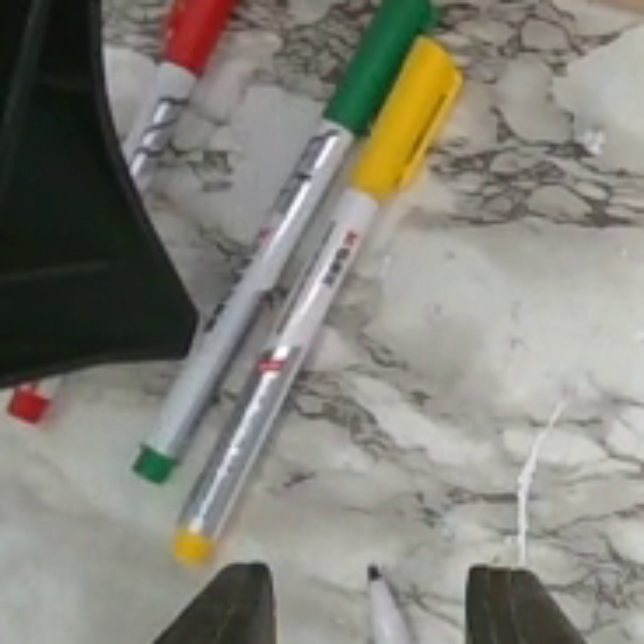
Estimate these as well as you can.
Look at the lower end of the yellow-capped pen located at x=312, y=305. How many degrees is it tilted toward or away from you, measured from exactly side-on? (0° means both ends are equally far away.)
5° toward
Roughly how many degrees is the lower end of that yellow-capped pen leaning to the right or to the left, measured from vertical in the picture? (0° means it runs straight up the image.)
27° left
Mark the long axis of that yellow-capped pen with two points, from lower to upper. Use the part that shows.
x=180, y=560 and x=445, y=47
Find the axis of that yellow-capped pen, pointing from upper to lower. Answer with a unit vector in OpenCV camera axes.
[-0.46, 0.89, -0.07]
